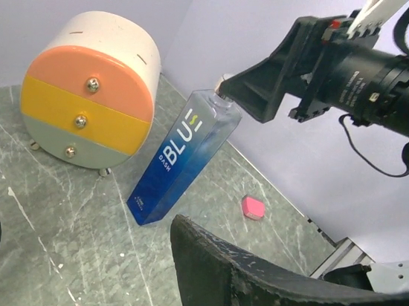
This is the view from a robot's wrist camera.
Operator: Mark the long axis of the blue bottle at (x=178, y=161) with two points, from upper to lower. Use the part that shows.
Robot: (x=222, y=95) and (x=136, y=222)
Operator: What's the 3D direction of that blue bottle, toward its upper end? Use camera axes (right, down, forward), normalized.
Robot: x=0.47, y=-0.67, z=-0.57
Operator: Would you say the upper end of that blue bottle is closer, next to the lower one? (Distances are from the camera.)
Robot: Yes.
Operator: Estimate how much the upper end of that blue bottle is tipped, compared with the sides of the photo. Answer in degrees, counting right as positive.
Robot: 34
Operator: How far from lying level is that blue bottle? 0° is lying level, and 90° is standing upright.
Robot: 89°.
